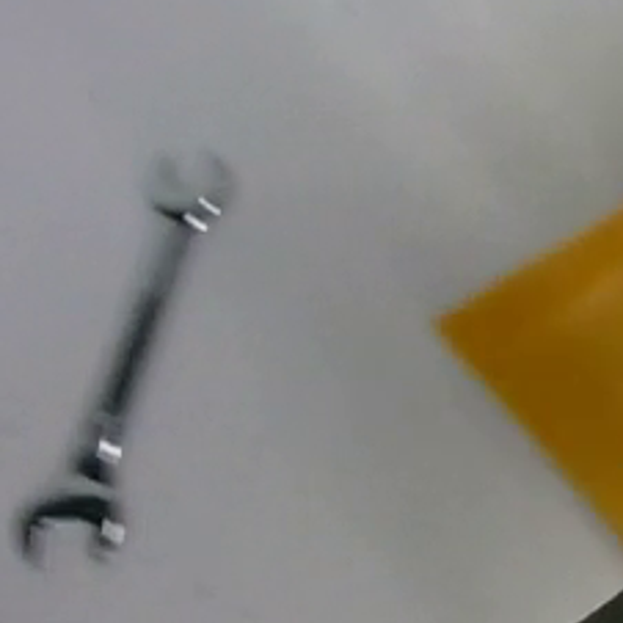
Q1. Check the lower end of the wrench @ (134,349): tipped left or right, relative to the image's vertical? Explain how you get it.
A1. Ends: lower (55,561); upper (206,153)
Result: left

